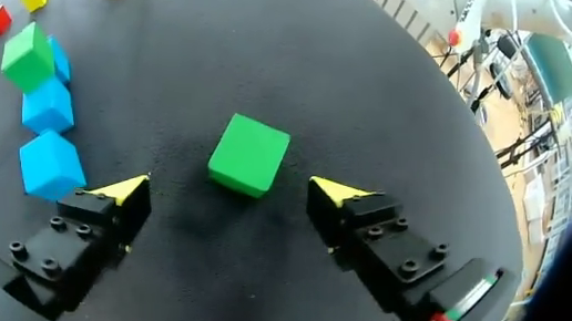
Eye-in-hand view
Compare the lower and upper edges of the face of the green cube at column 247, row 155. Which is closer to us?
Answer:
the lower edge
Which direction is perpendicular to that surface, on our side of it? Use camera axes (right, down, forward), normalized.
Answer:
[0.22, -0.27, -0.94]
